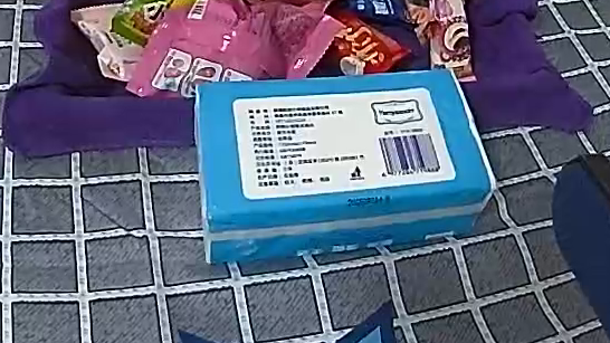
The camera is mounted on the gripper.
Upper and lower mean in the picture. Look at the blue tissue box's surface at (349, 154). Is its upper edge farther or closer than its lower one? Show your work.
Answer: Normal (right, down, forward): x=0.12, y=-0.52, z=-0.85
Result: farther
